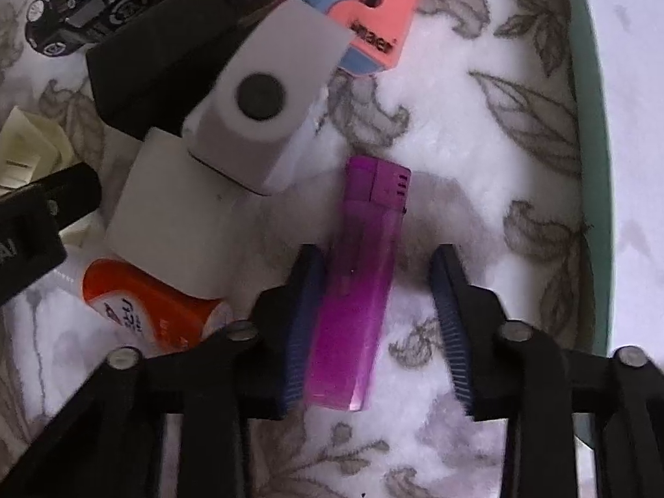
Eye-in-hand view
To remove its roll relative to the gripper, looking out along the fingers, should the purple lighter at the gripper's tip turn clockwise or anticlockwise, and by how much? turn it 13 deg anticlockwise
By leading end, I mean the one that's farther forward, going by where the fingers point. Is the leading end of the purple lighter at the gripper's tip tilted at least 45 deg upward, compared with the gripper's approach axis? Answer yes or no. yes
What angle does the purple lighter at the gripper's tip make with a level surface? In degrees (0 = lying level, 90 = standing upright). 1 deg
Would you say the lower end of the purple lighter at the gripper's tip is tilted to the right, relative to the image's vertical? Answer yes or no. no
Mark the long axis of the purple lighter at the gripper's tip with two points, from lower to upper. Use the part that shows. (331,408) and (381,158)
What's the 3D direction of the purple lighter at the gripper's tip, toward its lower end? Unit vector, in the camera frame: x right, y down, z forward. [-0.20, 0.98, -0.01]
